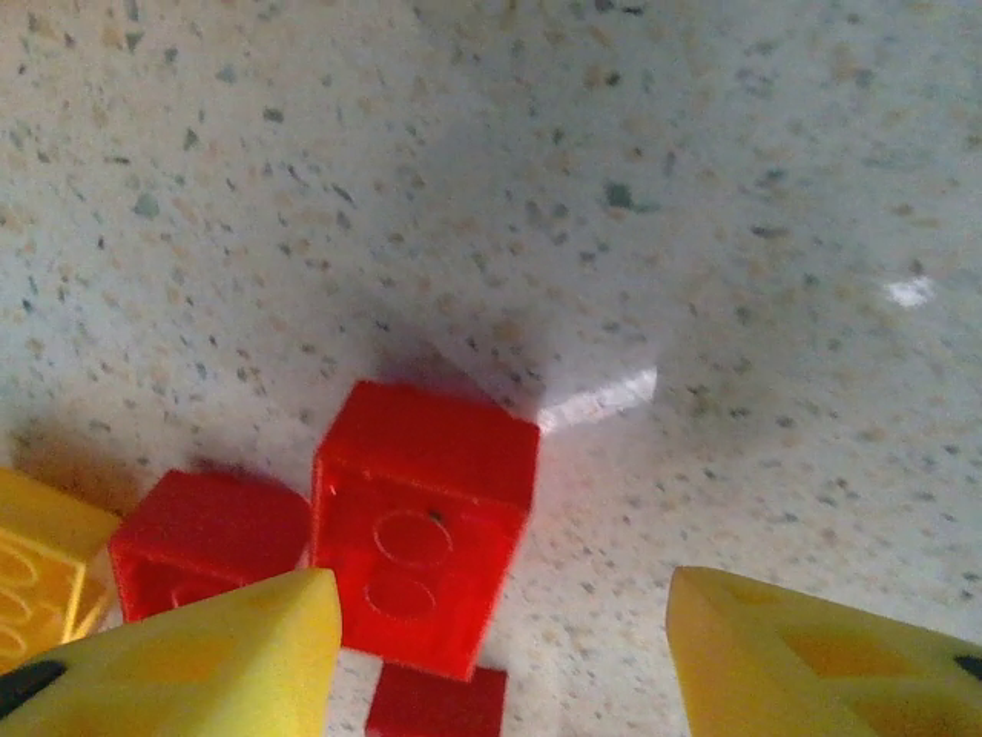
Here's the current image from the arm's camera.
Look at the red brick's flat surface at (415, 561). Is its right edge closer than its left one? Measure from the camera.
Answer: Yes
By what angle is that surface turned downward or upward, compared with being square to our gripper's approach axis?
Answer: Downward by 7 degrees
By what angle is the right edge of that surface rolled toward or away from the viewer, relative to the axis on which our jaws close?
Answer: Toward the viewer by 9 degrees
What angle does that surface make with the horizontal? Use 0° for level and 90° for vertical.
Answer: 1 degree
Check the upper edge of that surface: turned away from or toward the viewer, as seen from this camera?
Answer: Toward the viewer
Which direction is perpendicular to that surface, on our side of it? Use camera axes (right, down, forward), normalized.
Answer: [-0.16, 0.53, -0.83]
